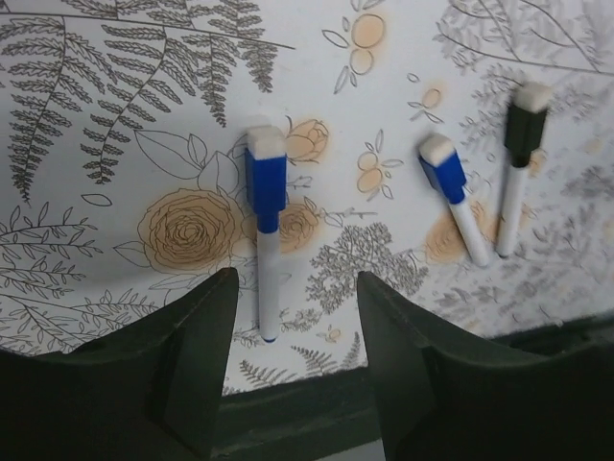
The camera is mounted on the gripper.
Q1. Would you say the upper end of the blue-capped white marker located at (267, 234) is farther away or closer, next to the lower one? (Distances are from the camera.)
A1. Closer.

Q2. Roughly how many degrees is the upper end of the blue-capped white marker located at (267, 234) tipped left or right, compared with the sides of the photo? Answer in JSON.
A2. {"direction": "left", "degrees": 1}

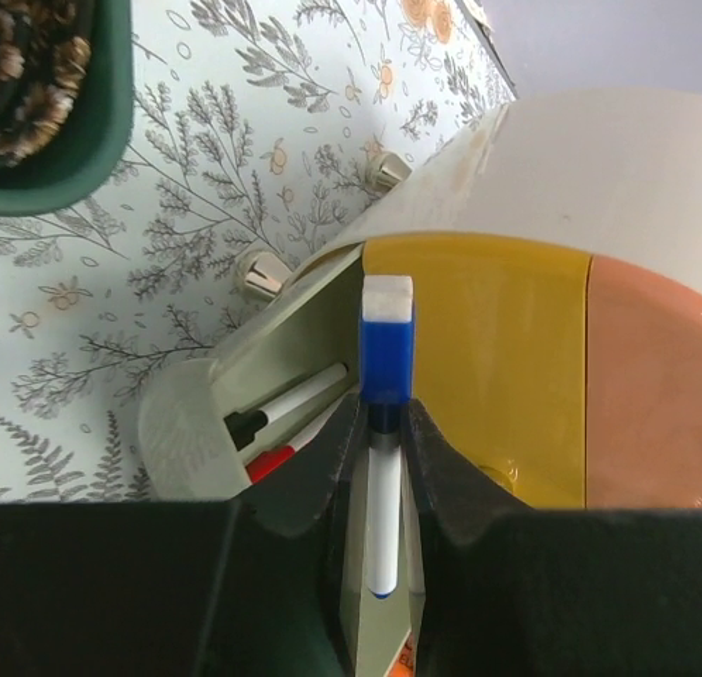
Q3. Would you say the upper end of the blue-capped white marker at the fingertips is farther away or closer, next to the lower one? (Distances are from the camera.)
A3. Closer.

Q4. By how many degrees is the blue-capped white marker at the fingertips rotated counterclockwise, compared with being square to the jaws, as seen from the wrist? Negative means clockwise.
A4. 0

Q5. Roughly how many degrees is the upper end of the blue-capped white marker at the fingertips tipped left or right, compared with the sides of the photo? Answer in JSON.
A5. {"direction": "none", "degrees": 0}

